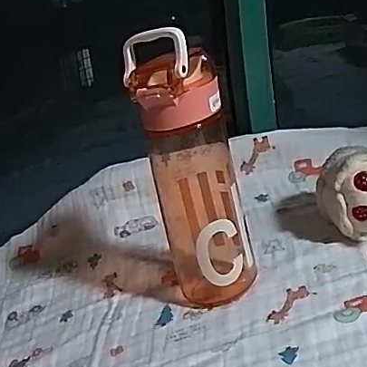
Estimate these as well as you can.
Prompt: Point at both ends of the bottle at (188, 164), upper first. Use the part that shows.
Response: (160, 26) and (227, 301)

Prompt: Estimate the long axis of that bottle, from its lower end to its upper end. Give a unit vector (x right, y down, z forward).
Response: (-0.27, -0.91, -0.32)

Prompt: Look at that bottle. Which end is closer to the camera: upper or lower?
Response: upper

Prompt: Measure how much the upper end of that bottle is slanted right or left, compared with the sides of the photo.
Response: left by 14°

